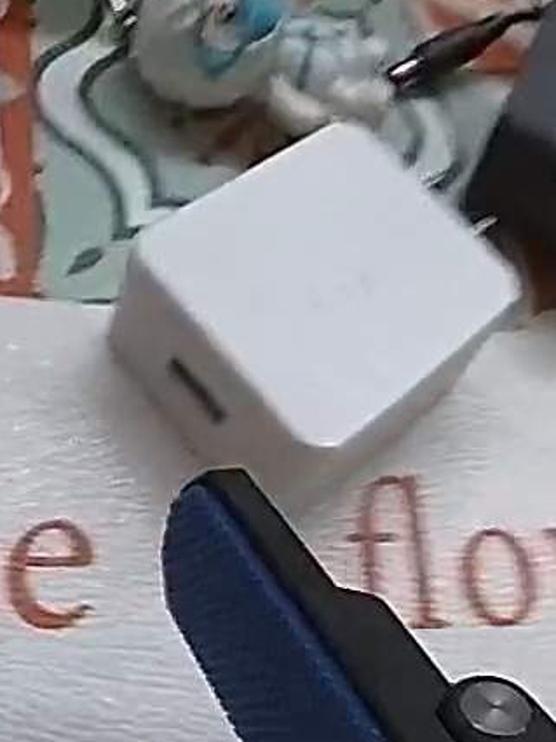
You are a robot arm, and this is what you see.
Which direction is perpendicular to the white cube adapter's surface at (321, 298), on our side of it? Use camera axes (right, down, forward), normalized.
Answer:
x=0.31, y=-0.52, z=-0.79
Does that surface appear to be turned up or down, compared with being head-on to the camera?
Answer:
up
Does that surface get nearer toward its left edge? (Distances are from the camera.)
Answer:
yes
